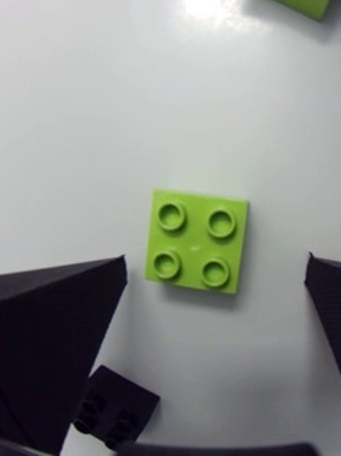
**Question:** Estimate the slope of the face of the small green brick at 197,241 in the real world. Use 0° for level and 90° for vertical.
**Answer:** 3 degrees

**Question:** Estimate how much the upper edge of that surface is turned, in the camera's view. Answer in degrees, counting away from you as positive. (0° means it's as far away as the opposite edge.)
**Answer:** -7

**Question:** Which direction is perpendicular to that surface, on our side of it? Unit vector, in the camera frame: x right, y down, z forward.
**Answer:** (-0.21, 0.07, -0.97)

